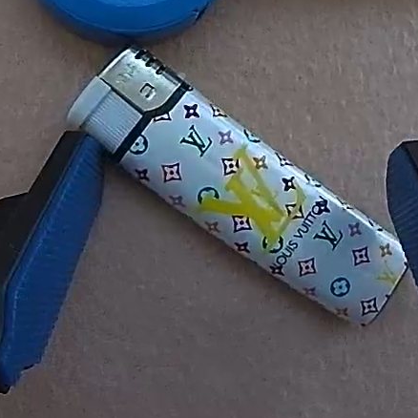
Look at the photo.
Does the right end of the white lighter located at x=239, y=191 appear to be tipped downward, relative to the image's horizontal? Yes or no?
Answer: Yes
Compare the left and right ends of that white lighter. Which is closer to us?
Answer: Left
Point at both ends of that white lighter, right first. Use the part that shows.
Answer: x=391, y=296 and x=94, y=76
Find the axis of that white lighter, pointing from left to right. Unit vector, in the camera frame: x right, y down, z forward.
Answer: (0.79, 0.60, 0.13)
